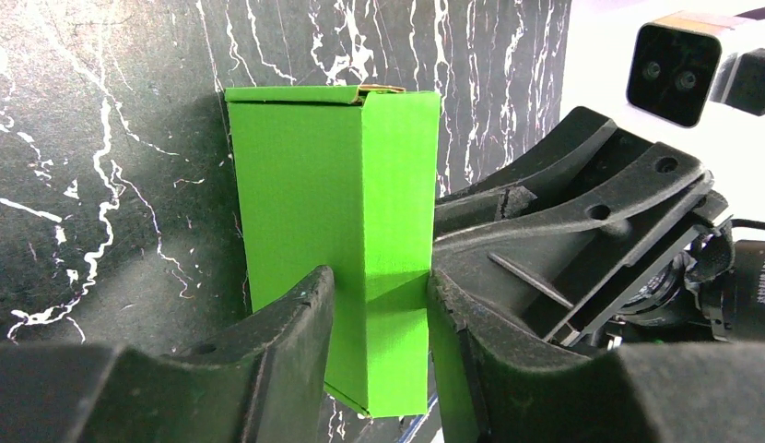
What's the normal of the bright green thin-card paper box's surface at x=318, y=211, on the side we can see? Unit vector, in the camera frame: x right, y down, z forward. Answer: (-0.64, 0.24, -0.73)
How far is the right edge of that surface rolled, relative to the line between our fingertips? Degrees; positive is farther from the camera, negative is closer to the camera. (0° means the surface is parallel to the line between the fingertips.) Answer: -39
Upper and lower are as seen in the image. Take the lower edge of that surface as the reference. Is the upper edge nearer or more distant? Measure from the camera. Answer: nearer
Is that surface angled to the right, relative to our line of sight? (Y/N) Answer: N
